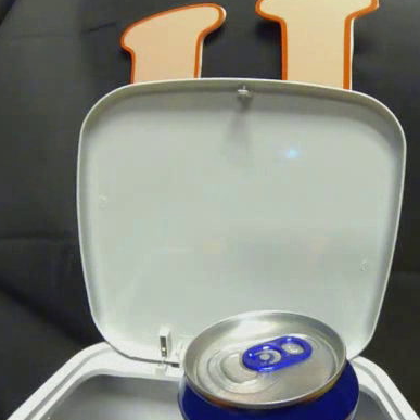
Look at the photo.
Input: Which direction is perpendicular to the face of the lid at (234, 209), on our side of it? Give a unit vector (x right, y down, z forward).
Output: (-0.18, 0.14, -0.97)
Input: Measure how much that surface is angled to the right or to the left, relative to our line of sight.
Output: to the left by 6°
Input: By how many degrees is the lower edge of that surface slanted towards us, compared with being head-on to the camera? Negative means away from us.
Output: -8
